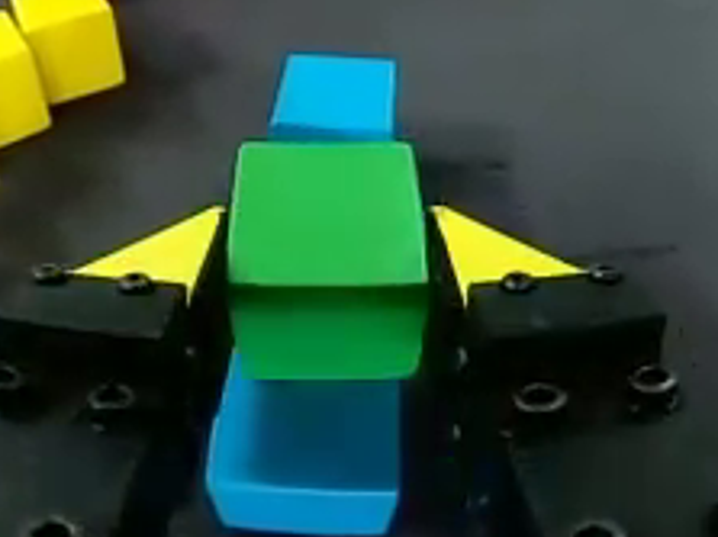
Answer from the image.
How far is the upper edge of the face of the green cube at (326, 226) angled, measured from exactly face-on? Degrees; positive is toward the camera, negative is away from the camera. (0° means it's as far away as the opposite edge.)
-41

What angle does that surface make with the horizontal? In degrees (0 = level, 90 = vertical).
1°

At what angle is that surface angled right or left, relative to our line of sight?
0°

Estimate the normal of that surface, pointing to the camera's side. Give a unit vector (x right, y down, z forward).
(0.02, -0.60, -0.80)

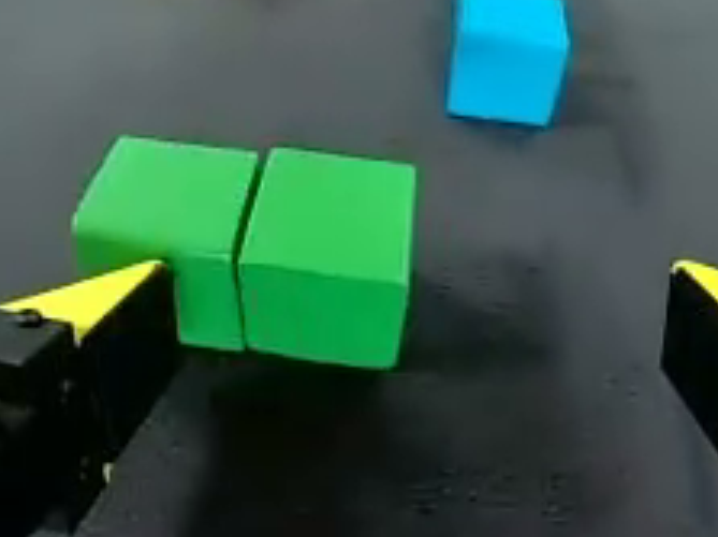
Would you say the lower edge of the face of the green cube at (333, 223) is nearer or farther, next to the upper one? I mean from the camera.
Nearer

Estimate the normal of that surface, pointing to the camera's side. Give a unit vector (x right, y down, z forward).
(0.07, -0.62, -0.78)

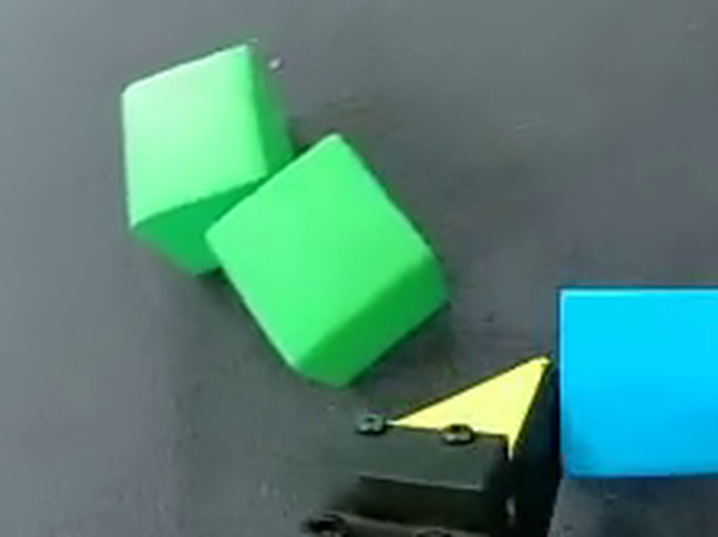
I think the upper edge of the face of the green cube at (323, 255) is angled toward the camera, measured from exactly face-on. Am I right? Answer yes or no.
No

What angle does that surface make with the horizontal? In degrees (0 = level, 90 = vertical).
2°

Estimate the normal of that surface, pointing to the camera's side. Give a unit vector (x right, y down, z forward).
(-0.22, -0.25, -0.94)

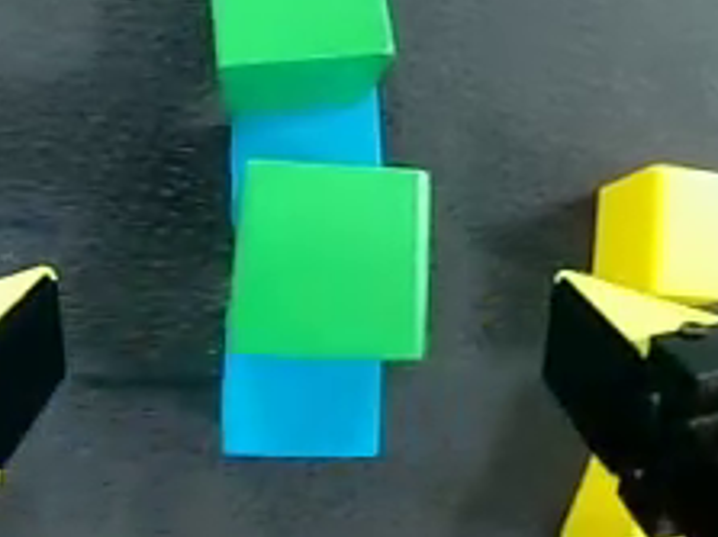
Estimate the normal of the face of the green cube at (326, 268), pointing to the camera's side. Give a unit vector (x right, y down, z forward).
(0.13, -0.10, -0.99)

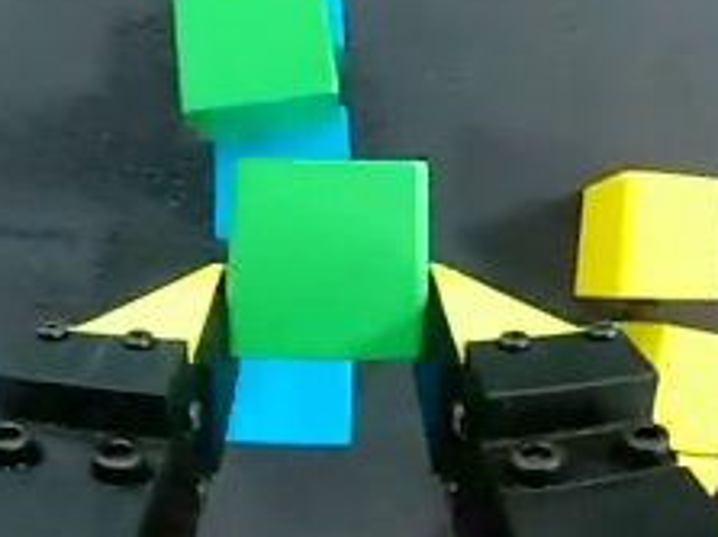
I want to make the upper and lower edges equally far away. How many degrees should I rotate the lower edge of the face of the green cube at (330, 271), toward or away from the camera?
Turn it 1° away from the camera

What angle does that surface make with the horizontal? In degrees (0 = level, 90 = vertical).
2°

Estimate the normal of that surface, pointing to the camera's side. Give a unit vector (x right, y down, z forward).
(0.01, -0.02, -1.00)

